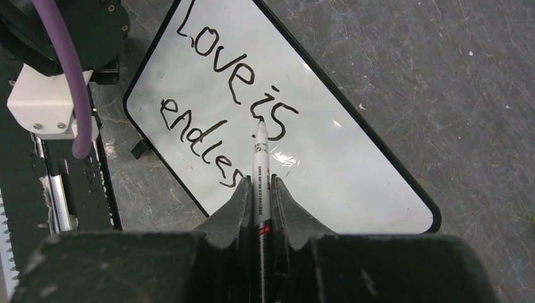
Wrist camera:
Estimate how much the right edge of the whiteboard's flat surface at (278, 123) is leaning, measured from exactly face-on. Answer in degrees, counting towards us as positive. 24
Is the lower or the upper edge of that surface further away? Lower
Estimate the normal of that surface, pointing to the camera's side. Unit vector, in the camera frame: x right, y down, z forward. [-0.44, 0.31, -0.84]
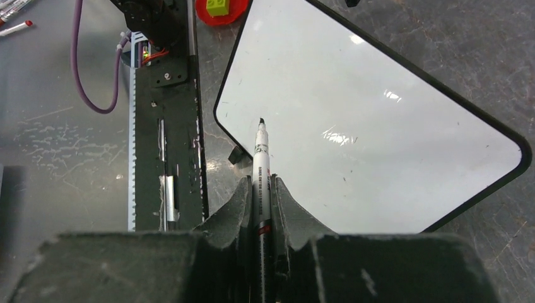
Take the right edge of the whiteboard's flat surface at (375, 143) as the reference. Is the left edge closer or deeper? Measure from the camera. Deeper
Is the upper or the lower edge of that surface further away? Lower
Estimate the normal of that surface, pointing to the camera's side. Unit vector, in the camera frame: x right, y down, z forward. [-0.61, 0.33, -0.72]
